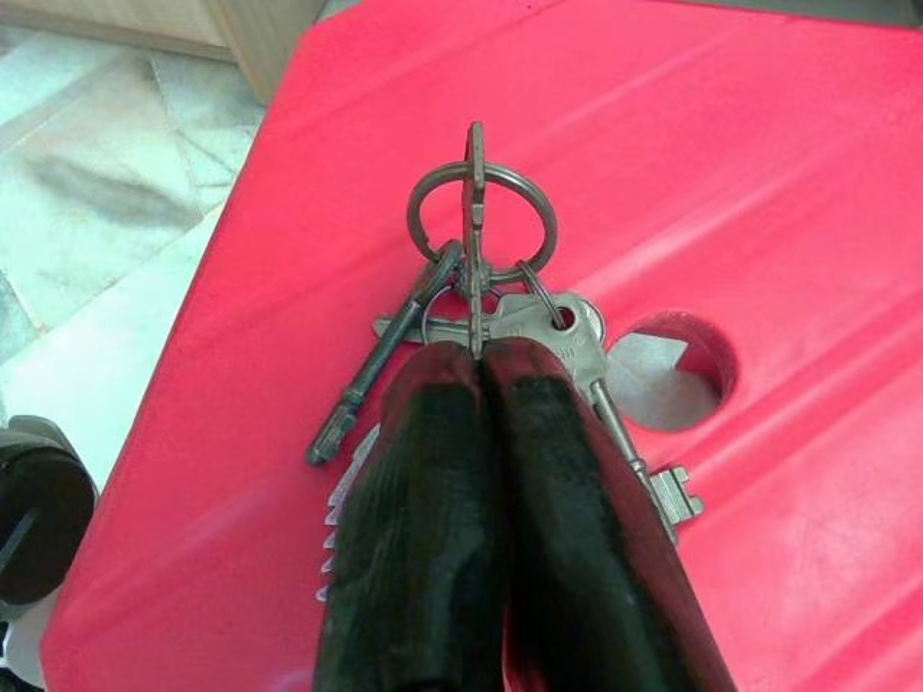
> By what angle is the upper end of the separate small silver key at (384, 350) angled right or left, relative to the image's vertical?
33 degrees right.
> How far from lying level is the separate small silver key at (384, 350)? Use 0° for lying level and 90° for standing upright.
8 degrees.
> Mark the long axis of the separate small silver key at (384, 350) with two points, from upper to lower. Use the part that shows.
(456, 240) and (310, 463)
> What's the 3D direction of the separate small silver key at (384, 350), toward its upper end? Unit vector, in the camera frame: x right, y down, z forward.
[0.53, -0.84, 0.16]
